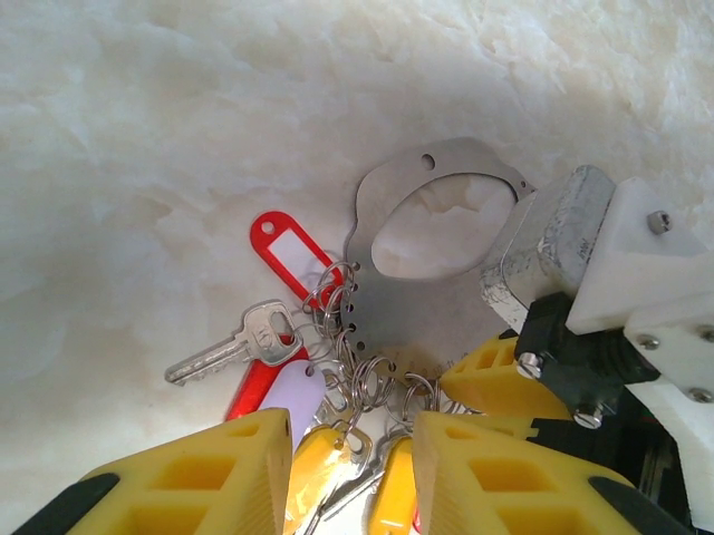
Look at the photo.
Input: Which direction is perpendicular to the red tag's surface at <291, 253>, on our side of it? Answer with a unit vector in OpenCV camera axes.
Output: x=0.49, y=-0.15, z=-0.86
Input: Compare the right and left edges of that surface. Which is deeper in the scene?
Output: The right edge
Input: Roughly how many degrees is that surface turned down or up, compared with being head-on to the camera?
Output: 11° up
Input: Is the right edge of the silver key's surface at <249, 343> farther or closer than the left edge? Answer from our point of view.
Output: Farther
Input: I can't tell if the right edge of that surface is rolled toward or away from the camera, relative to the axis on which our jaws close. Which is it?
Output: Away from the camera
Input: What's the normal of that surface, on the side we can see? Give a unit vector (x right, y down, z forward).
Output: x=0.48, y=-0.17, z=-0.86
